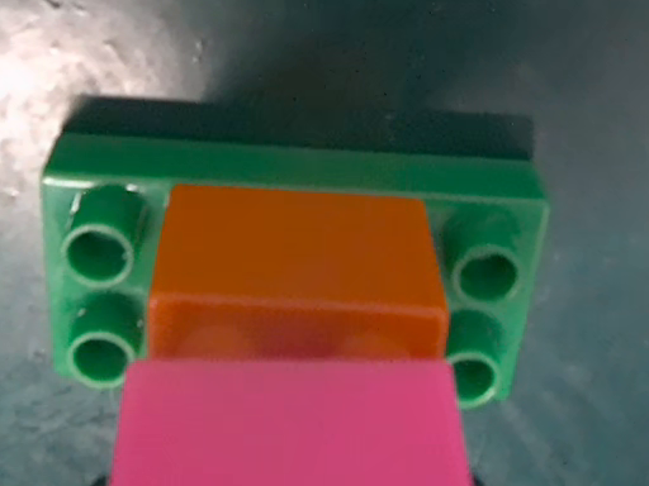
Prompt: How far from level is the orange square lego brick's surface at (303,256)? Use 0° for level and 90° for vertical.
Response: 88°

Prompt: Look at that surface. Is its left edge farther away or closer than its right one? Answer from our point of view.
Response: closer

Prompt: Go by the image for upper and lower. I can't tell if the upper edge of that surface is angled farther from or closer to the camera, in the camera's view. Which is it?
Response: farther

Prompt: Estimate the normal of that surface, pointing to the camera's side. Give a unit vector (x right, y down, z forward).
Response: [0.10, -0.82, -0.57]

